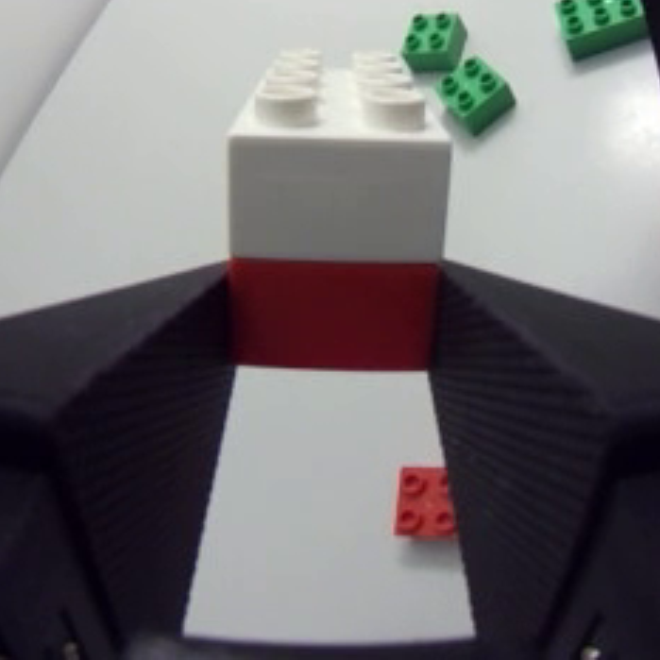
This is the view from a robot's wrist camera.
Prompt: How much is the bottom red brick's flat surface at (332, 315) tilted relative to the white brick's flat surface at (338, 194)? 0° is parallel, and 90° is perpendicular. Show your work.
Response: Normal (right, down, forward): [0.01, 0.41, -0.91]
Other normal: [0.01, 0.51, -0.86]
Result: 6 degrees

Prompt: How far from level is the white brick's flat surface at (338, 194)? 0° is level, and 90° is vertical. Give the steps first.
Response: Normal (right, down, forward): [0.01, 0.51, -0.86]
Up: [-0.48, -0.31, -0.82]
Result: 57 degrees

